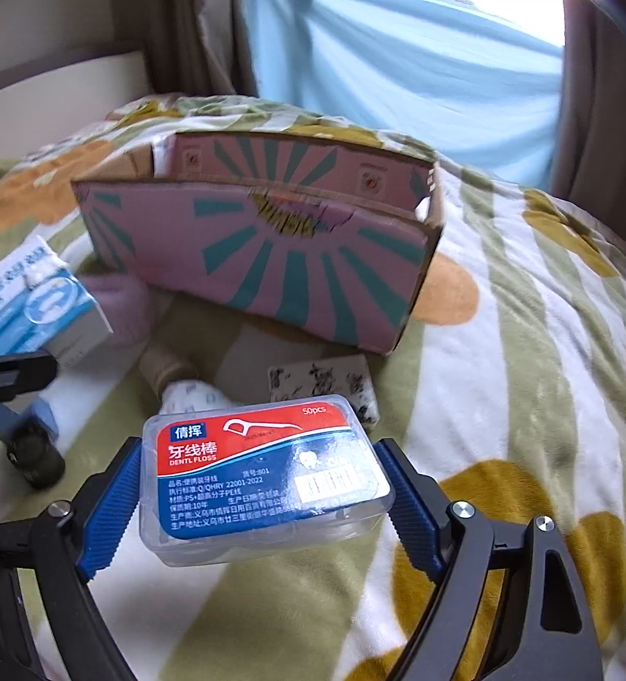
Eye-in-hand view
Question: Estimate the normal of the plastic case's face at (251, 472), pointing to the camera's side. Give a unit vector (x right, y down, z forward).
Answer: x=0.09, y=-0.81, z=-0.58

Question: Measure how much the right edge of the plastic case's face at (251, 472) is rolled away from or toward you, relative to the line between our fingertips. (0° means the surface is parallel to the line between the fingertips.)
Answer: Toward me by 1 degree

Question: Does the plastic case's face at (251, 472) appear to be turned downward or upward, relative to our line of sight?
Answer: Upward

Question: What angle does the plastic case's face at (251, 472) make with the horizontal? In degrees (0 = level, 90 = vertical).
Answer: 12 degrees

